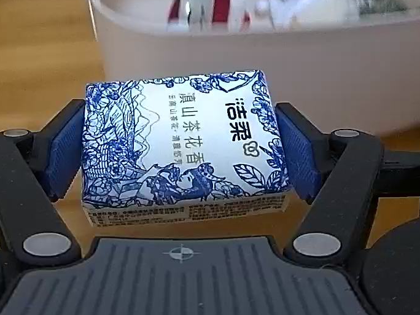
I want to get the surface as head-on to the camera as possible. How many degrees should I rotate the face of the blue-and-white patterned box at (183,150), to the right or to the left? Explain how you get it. Normal (right, down, forward): [0.06, -0.38, -0.92]
Result: Turn it left by 1°
